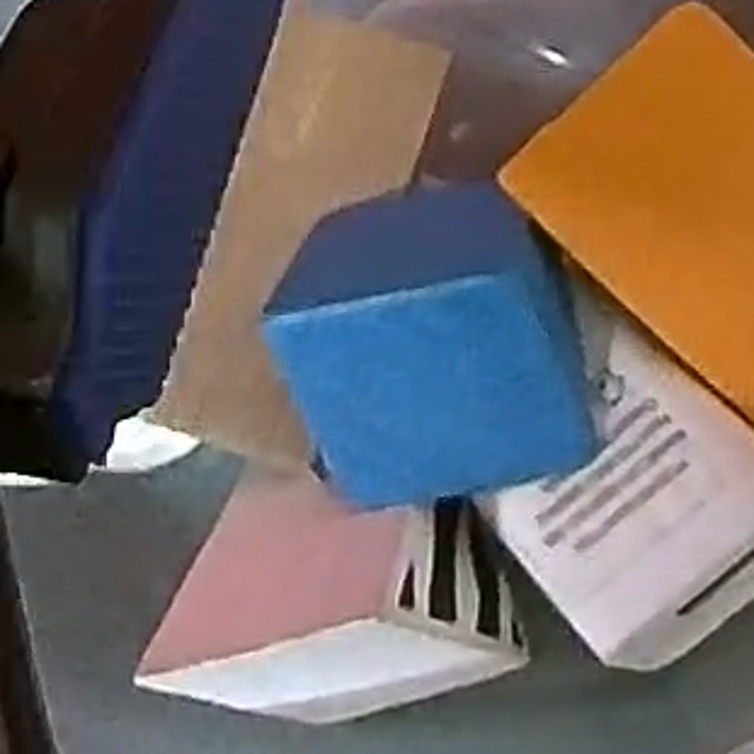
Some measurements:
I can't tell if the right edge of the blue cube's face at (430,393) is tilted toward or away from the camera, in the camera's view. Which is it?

toward

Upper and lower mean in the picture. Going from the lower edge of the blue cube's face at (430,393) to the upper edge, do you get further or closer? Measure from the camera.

closer

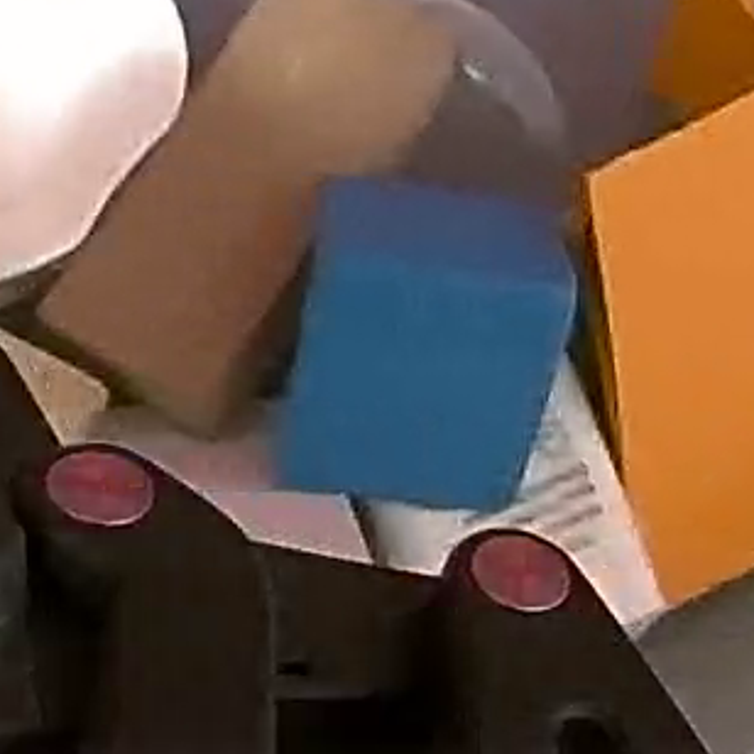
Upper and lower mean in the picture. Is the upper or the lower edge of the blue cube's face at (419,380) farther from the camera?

lower

